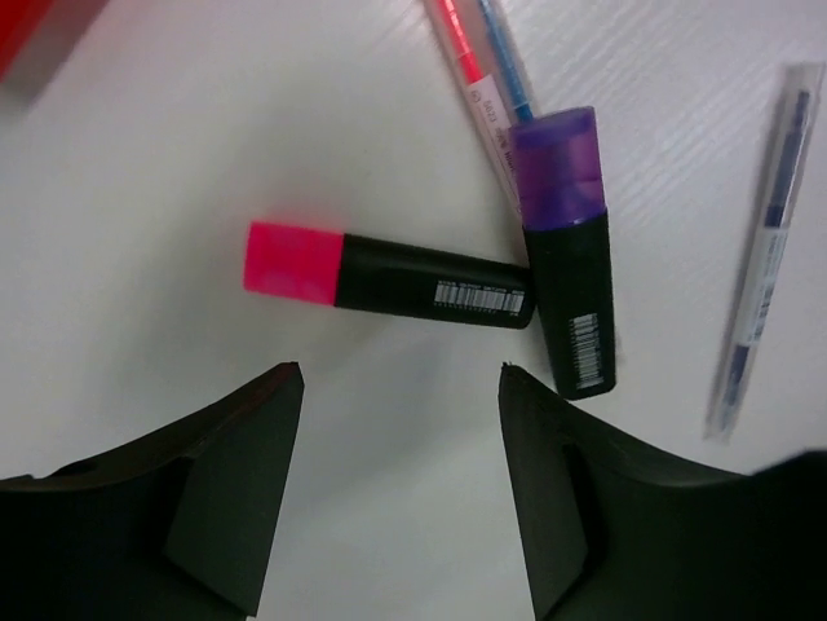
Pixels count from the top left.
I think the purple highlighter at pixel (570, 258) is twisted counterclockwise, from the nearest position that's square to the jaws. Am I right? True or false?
True
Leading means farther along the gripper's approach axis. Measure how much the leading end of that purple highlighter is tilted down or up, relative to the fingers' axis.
Up by 68°
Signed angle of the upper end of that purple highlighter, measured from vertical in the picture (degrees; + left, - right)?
7
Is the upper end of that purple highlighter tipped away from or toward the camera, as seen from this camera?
Toward
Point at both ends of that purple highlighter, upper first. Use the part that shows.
(553, 113) and (586, 398)
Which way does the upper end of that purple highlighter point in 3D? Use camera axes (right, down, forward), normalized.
(-0.25, -0.85, -0.46)
